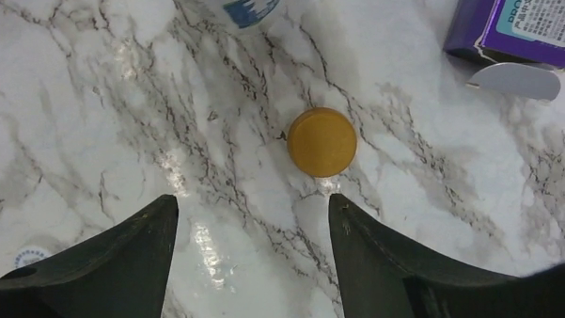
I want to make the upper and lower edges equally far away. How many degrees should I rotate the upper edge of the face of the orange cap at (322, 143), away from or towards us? turn it 10 deg away from us
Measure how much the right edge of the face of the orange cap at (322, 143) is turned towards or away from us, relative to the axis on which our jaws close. 1 deg towards
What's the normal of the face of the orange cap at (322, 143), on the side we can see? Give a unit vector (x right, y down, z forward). [0.02, 0.22, -0.98]
